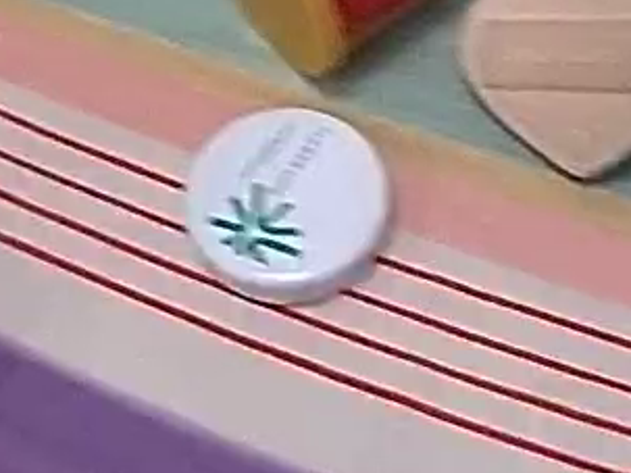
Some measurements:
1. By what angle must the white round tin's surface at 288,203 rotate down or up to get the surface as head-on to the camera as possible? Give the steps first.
Normal (right, down, forward): (-0.08, -0.44, -0.90)
Result: Turn it down by 27°.
